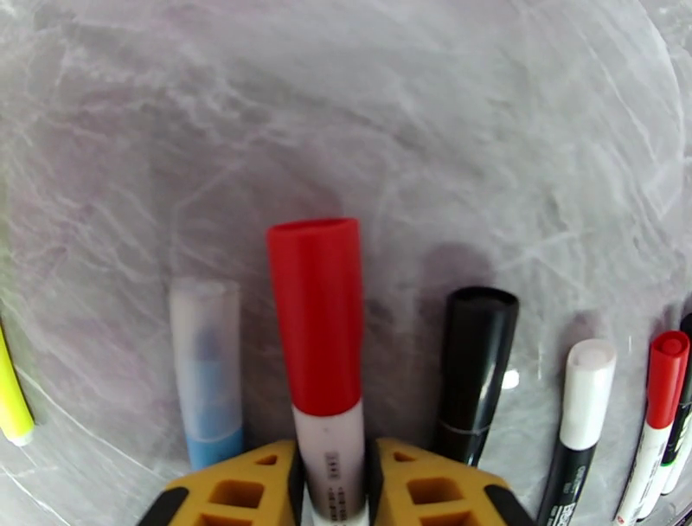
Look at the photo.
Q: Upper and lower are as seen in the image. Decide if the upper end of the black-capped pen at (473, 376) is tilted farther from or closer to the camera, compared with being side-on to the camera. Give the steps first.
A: Ends: upper (485, 286); lower (454, 464)
Axis, lower to upper (right, down, forward): x=0.01, y=-0.98, z=-0.18
Result: closer
